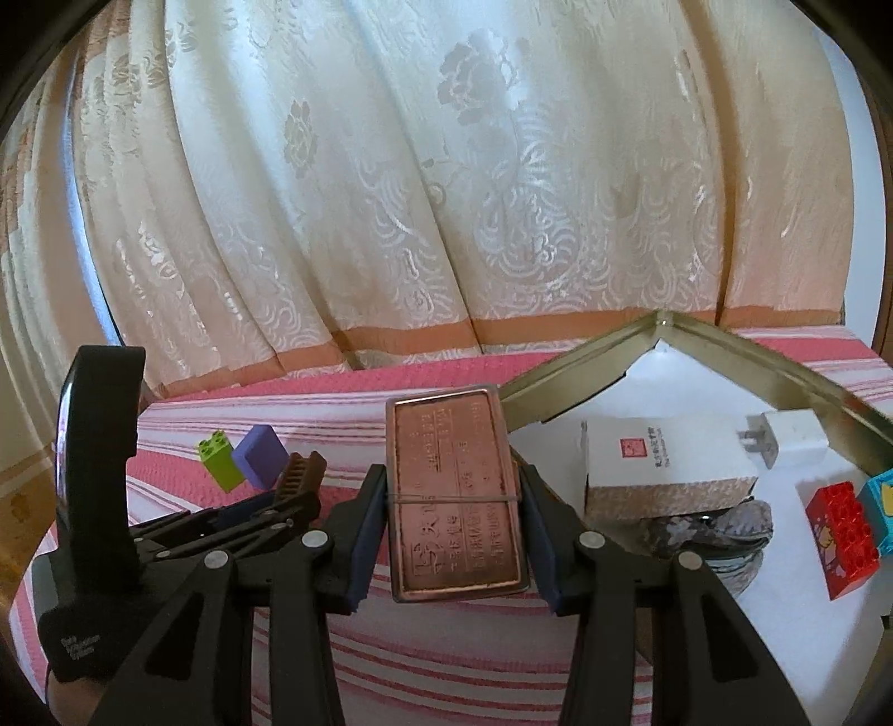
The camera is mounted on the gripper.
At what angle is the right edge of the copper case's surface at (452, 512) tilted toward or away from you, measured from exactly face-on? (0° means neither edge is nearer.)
5 deg toward me
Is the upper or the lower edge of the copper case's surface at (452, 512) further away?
The upper edge
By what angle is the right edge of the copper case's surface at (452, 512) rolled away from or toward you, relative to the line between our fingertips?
5 deg toward me
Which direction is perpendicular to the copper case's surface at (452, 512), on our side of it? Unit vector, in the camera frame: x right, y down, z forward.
(-0.10, -0.65, -0.75)
